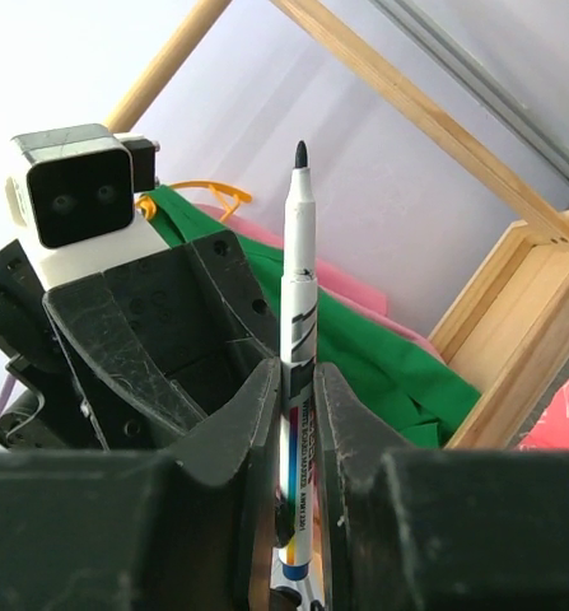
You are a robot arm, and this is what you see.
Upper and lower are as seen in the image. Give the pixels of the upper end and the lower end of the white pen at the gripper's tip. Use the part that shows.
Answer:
298,141 and 298,579
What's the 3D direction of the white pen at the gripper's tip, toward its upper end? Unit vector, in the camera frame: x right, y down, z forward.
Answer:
[0.00, -0.99, -0.13]
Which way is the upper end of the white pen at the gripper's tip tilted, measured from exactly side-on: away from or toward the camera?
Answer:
toward
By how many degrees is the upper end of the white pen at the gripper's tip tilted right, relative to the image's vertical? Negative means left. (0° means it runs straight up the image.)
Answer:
0
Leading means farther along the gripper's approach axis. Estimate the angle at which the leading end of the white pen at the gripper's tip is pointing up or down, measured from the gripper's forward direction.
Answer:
up by 48 degrees
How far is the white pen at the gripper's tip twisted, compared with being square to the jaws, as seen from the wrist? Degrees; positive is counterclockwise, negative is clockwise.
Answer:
0
